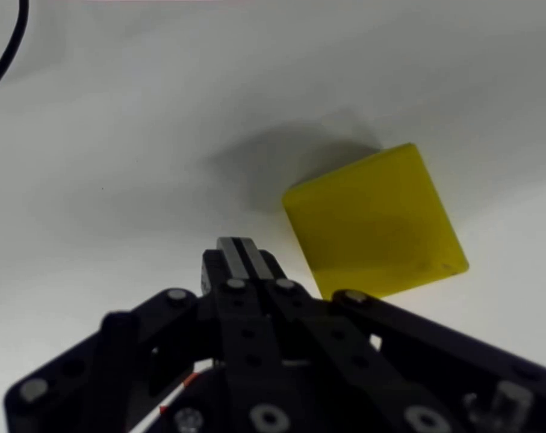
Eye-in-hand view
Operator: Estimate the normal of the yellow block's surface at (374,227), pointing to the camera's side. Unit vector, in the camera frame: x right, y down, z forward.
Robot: [-0.06, 0.10, -0.99]
